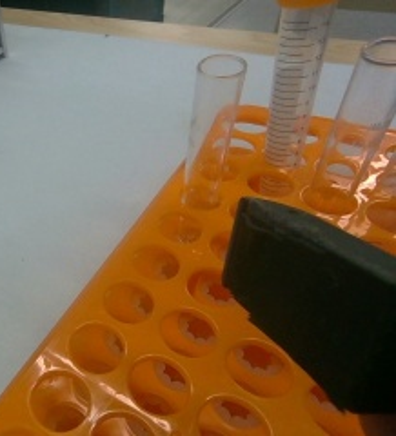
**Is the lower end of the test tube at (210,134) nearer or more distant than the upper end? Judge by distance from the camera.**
More distant

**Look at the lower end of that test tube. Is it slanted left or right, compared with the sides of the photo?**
Left

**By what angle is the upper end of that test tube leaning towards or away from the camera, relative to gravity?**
Towards the camera by 6°

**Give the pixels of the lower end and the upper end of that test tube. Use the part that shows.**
(196,207) and (225,55)

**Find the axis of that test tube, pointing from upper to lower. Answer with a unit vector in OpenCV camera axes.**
[-0.12, 0.63, 0.77]

